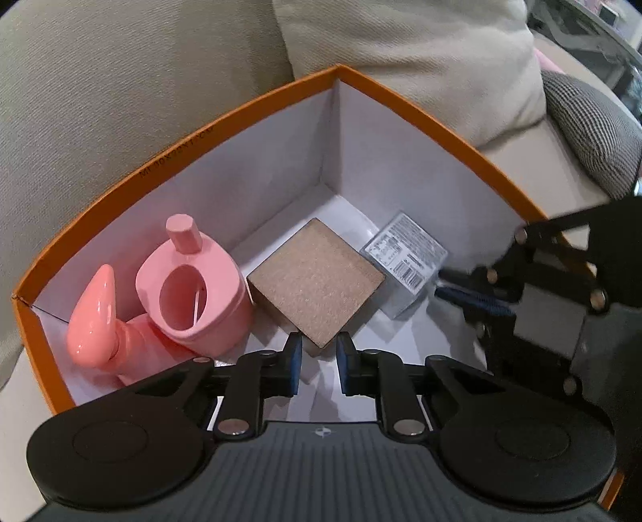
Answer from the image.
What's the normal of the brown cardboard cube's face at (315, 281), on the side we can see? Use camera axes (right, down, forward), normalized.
(0.08, -0.44, -0.90)
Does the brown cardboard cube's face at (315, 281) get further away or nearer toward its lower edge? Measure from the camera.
Nearer
